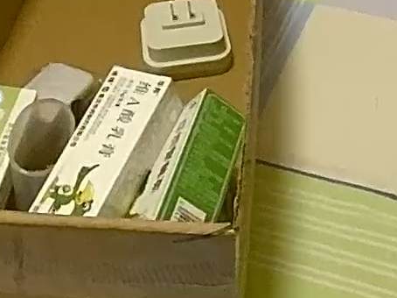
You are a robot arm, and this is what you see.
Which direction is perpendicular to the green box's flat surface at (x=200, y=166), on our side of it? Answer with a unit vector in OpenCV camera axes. [0.55, -0.40, -0.73]
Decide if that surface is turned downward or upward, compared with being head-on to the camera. up
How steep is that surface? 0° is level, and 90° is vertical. 39°
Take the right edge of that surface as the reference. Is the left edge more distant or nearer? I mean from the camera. nearer
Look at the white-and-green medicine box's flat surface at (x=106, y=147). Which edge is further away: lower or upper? upper
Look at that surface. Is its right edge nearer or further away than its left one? nearer
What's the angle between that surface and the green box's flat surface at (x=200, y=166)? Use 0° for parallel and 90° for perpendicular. 48°
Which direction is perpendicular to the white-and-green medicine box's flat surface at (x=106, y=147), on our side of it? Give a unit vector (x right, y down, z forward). [-0.26, -0.51, -0.82]
